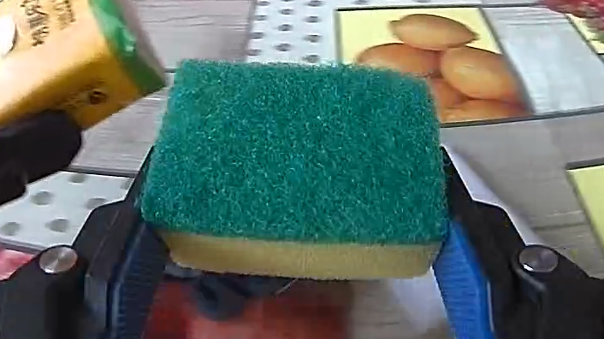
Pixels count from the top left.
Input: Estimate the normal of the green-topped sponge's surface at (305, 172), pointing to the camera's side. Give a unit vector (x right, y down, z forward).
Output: (-0.01, -0.45, -0.89)
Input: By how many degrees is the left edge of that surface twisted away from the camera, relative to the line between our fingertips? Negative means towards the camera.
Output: 1
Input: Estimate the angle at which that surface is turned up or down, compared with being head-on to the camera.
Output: 26 degrees up.
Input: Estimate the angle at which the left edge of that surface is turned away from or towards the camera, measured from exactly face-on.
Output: 0 degrees.
